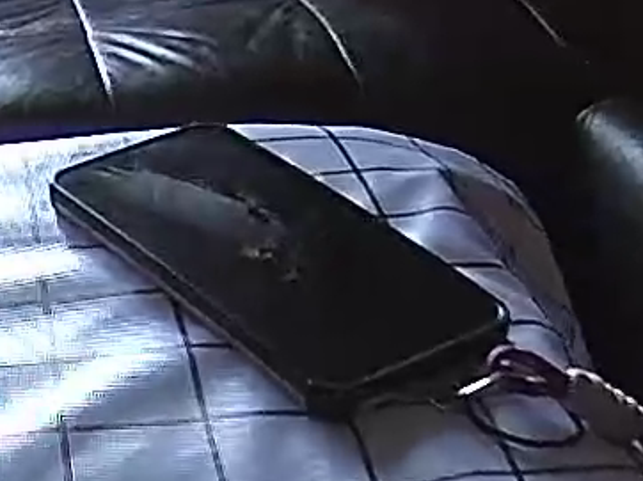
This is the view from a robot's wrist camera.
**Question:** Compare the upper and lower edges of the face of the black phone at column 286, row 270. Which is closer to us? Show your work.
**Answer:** Normal (right, down, forward): (-0.02, -0.85, -0.53)
Result: lower

